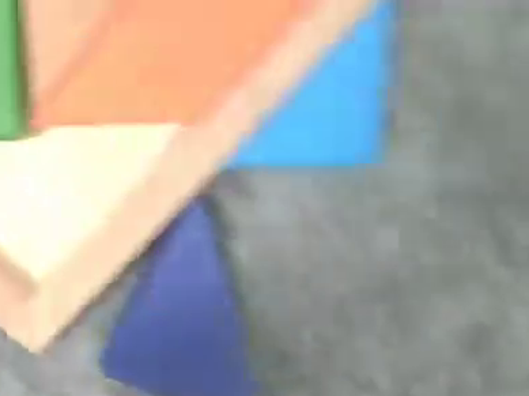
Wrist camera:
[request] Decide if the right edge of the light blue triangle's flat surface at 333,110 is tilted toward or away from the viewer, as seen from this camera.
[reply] Away
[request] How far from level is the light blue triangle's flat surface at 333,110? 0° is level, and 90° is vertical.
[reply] 1°
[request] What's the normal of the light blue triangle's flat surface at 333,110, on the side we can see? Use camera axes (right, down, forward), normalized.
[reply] (0.29, 0.12, -0.95)
